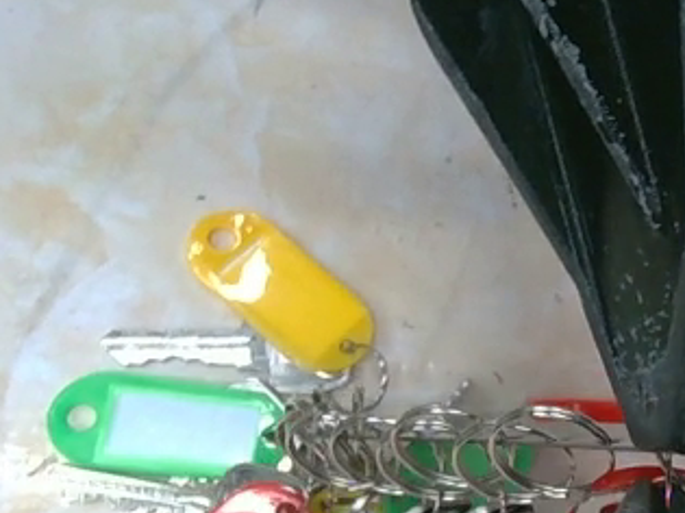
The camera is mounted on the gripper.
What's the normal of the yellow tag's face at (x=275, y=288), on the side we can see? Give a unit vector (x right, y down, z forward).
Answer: [-0.10, -0.33, -0.94]
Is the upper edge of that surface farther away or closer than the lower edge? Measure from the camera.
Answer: farther away
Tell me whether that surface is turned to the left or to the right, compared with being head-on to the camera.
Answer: left
